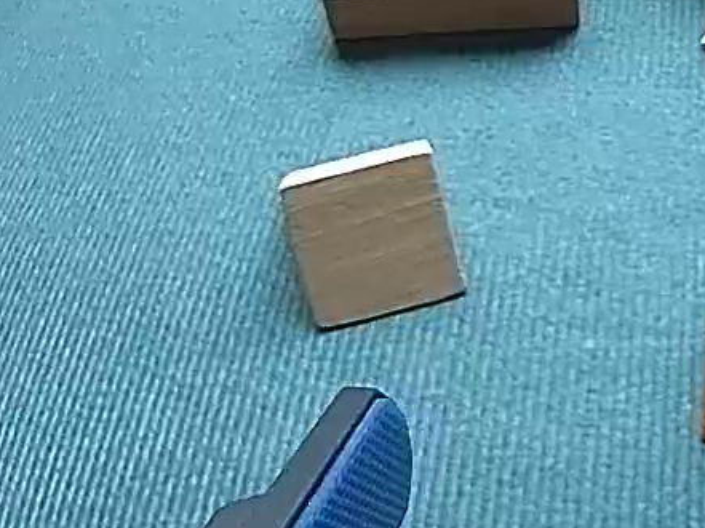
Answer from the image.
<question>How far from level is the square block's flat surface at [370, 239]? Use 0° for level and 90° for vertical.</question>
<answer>43°.</answer>
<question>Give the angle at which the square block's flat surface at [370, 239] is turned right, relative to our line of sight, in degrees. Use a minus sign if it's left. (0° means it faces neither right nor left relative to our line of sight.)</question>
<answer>-2</answer>
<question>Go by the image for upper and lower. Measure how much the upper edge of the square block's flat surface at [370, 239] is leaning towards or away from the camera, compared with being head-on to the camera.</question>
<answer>7° towards the camera.</answer>
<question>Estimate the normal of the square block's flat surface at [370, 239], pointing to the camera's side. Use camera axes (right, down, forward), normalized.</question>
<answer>[-0.05, 0.15, -0.99]</answer>
